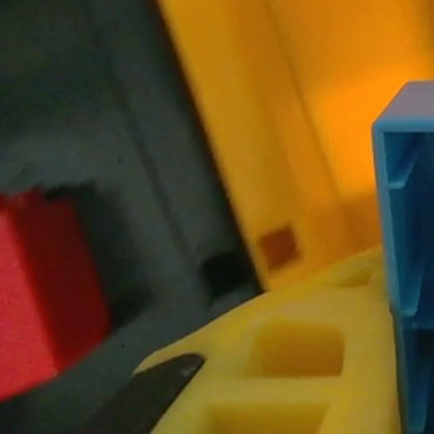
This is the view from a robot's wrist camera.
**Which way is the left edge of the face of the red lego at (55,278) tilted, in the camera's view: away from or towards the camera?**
Towards the camera

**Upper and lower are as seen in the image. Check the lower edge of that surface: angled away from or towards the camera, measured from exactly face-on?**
Towards the camera

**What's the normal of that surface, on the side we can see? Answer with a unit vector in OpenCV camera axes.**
[0.91, -0.33, -0.23]

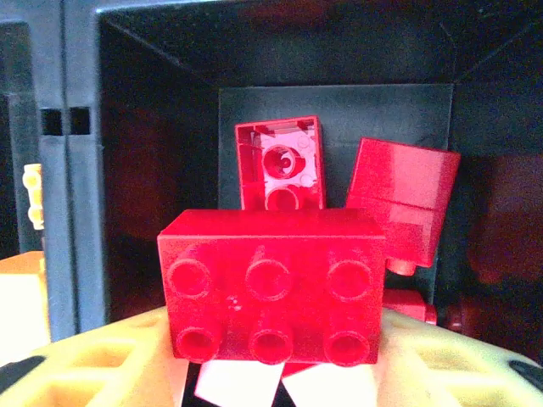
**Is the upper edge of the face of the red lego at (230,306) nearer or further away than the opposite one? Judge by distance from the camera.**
Nearer

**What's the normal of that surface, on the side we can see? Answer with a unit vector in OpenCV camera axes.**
[-0.07, 0.27, -0.96]

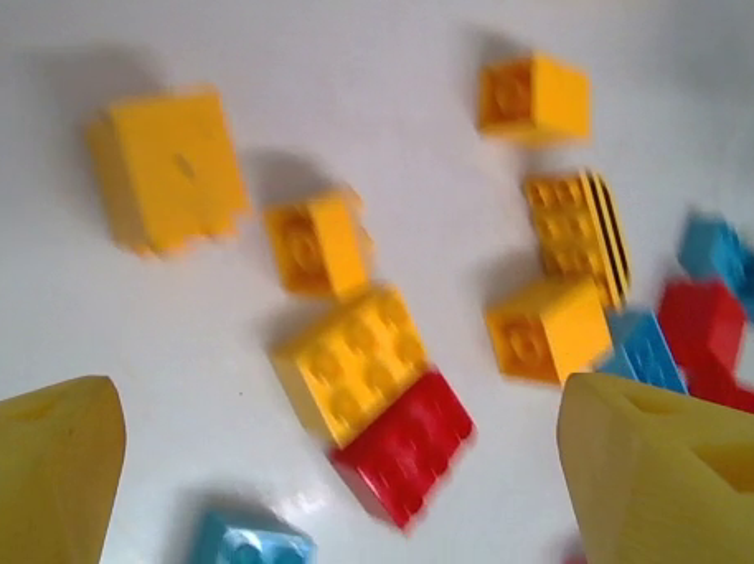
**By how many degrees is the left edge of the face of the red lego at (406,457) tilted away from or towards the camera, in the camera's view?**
38 deg towards the camera

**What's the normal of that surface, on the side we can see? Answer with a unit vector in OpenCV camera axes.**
[0.57, -0.01, -0.82]

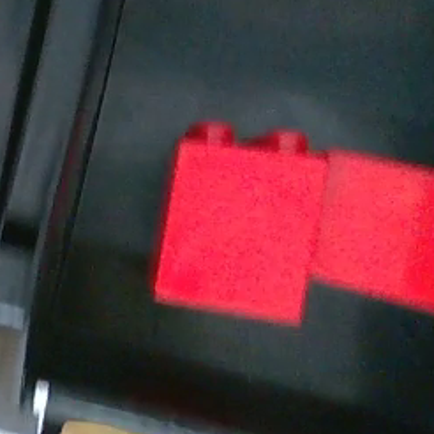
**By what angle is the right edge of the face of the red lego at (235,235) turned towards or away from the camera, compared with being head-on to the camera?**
10 deg away from the camera

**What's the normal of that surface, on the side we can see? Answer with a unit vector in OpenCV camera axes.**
[0.14, 0.01, -0.99]

